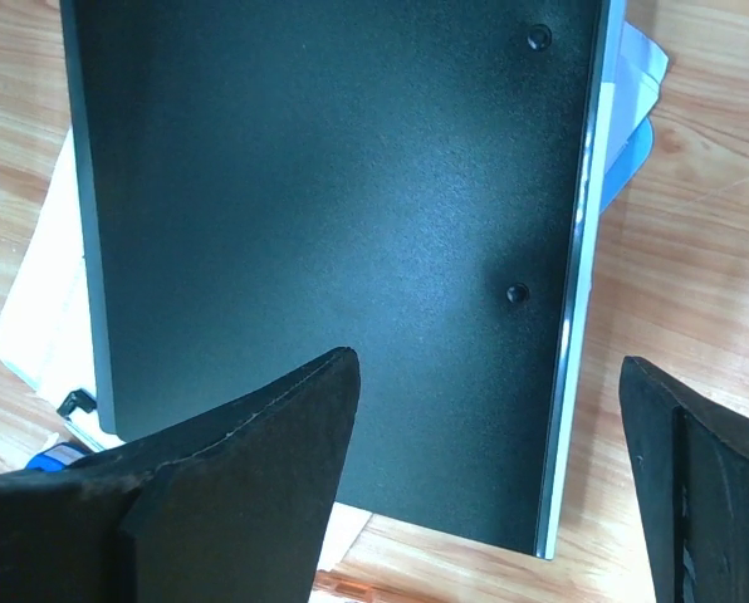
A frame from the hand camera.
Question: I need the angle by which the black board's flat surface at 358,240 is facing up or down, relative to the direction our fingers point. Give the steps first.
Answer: Normal (right, down, forward): [-0.50, 0.24, -0.83]
Fingers: [0.16, -0.77, 0.62]
Result: 36° up

